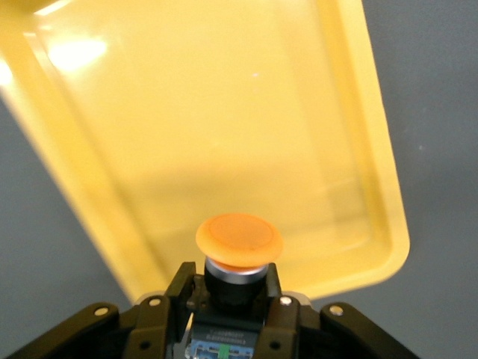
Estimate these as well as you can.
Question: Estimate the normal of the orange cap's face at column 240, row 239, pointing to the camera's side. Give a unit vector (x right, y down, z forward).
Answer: x=0.09, y=-0.91, z=-0.42

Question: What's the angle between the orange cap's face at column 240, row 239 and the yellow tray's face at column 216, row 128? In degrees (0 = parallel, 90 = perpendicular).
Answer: 86°

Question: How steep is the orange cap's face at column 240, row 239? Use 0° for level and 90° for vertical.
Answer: 87°

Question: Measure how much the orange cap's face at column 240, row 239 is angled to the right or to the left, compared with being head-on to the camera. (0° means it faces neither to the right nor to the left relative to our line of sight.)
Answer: right by 9°

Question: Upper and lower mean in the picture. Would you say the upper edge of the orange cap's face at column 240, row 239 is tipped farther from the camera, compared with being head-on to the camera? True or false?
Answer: true

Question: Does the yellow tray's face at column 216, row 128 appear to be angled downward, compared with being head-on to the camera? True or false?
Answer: true

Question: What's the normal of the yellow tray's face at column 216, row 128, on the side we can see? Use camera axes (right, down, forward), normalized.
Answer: x=-0.06, y=0.35, z=-0.93

